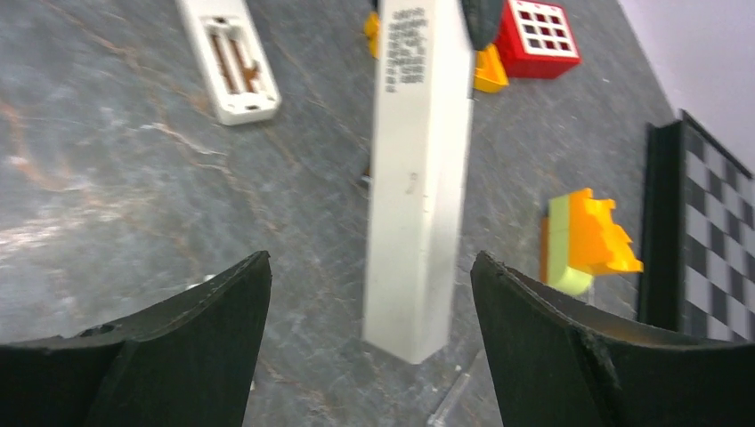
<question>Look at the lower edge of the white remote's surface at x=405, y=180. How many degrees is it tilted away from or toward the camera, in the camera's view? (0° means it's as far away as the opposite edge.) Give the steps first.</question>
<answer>Normal (right, down, forward): x=-0.63, y=0.07, z=-0.78
Result: 0 degrees</answer>
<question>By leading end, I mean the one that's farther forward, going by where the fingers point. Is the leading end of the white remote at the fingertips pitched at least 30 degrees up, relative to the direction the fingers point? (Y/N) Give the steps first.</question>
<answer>Ends: upper x=427, y=0; lower x=407, y=363
Axis, lower to upper (right, down, forward): x=0.04, y=-0.99, z=-0.13
Fingers: x=0.00, y=-0.77, z=0.63
Result: Y</answer>
